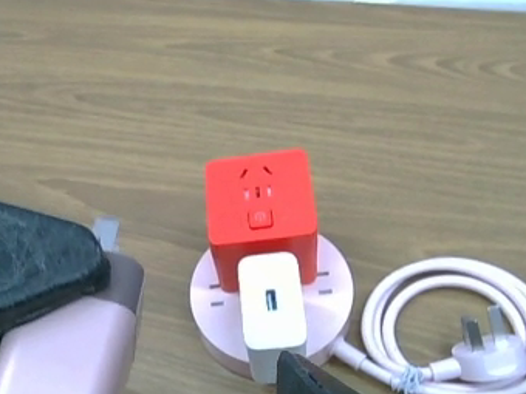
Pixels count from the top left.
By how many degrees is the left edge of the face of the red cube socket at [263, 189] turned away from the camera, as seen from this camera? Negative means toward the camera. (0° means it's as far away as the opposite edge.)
6

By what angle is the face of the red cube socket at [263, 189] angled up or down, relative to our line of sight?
36 deg up

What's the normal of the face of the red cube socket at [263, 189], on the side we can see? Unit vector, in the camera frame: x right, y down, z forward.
x=-0.08, y=-0.58, z=-0.81

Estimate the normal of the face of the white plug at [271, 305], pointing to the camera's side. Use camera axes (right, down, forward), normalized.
x=-0.06, y=-0.57, z=-0.82

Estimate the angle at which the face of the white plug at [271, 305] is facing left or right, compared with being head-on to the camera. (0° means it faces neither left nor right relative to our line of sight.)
2 deg left

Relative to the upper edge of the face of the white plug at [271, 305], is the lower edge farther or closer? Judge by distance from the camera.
closer

